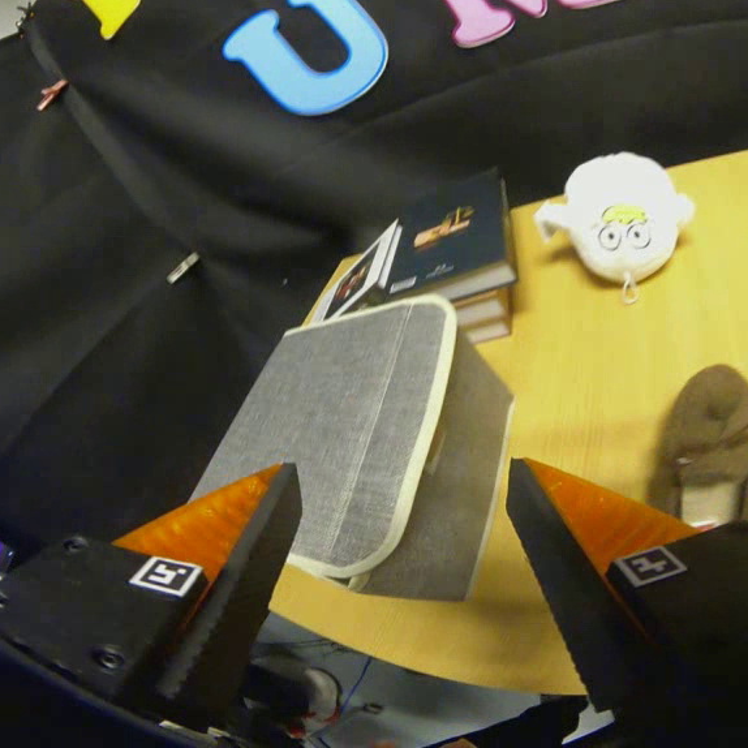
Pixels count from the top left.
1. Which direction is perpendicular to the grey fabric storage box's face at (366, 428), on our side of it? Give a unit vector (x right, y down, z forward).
x=-0.56, y=-0.51, z=-0.65
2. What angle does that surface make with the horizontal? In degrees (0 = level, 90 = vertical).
5°
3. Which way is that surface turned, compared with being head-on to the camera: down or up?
Up
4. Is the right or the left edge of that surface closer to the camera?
Right
